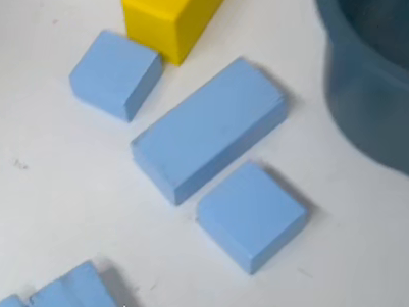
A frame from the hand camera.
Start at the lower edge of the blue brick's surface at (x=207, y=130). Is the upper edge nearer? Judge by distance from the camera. Nope.
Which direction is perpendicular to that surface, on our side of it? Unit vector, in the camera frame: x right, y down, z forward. (-0.03, -0.53, -0.85)
